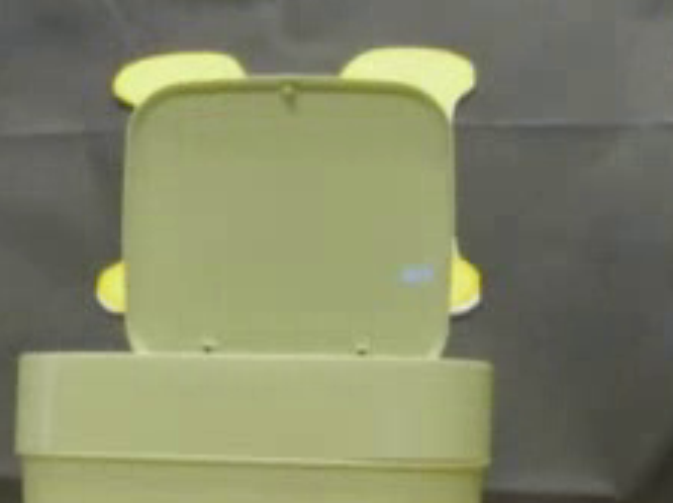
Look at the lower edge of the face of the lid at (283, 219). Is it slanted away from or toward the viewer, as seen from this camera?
toward the viewer
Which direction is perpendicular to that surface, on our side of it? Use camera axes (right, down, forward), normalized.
(0.03, -0.14, -0.99)
